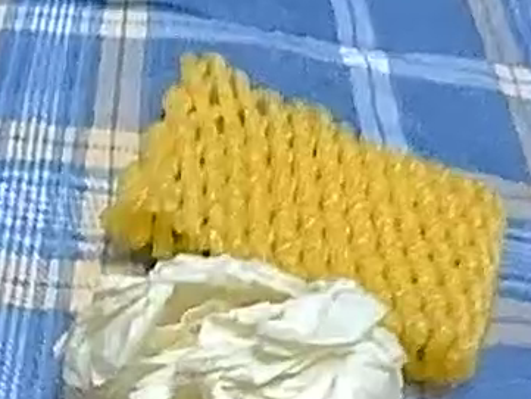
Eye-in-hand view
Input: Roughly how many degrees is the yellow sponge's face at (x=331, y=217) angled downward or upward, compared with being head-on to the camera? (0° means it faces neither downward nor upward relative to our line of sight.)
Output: 42 degrees up.
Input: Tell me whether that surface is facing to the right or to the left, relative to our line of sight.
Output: Right.
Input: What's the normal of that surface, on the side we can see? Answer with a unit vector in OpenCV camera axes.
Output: [0.26, -0.65, -0.71]
